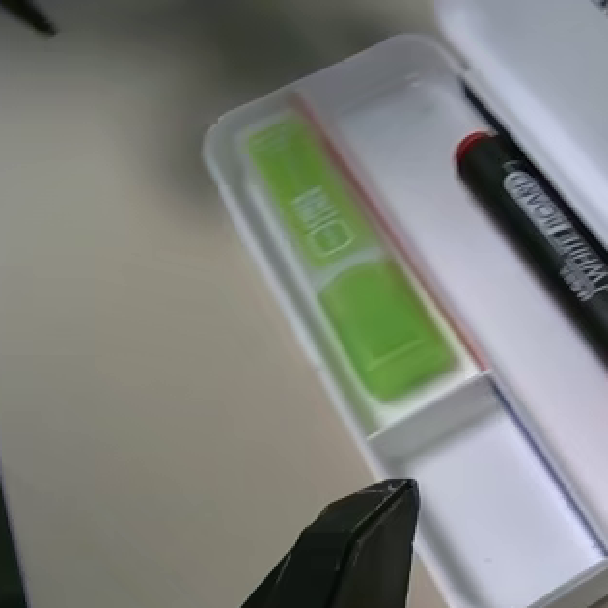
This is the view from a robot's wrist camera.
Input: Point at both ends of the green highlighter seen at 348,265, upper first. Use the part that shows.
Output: 270,124 and 417,390
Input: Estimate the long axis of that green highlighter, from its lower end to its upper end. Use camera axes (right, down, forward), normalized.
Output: [-0.32, -0.69, 0.64]
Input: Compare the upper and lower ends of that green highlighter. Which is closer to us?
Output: the lower end
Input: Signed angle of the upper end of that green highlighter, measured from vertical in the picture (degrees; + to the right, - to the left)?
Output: -29
